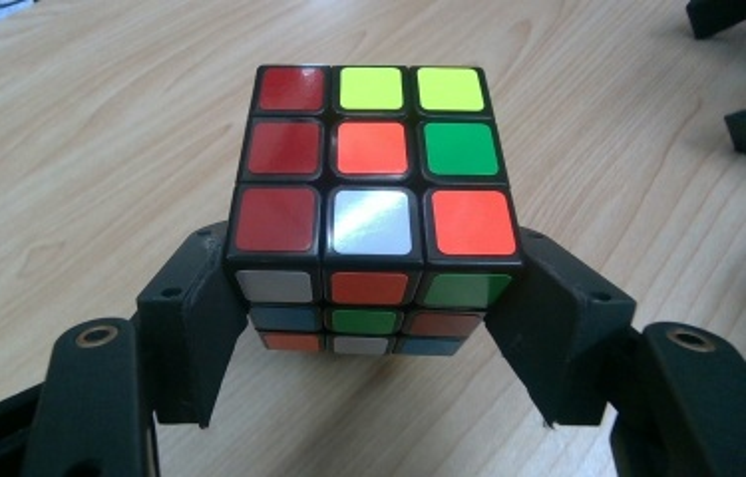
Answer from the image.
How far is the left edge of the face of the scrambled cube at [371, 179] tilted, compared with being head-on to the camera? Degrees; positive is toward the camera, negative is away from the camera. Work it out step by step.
Normal (right, down, forward): x=0.09, y=-0.44, z=-0.89
Result: 5

